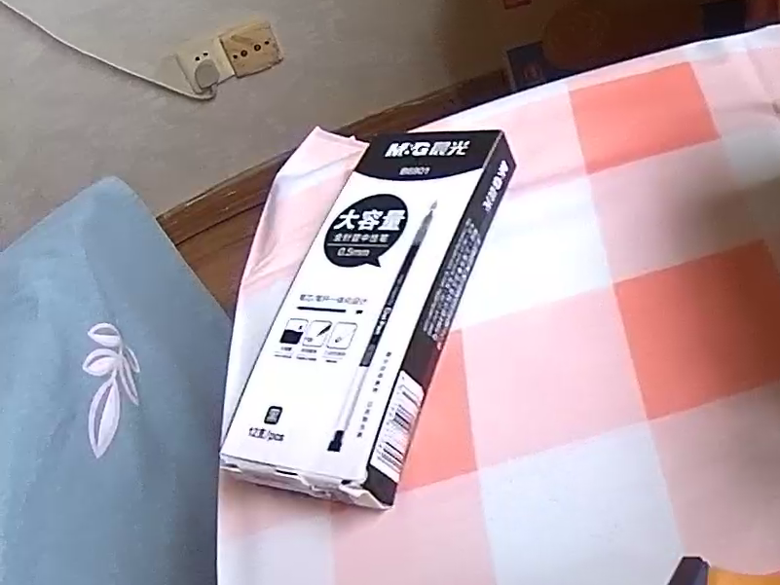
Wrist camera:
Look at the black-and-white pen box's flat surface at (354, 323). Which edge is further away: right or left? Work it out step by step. Normal (right, down, forward): [-0.40, -0.60, -0.70]
Result: The left edge
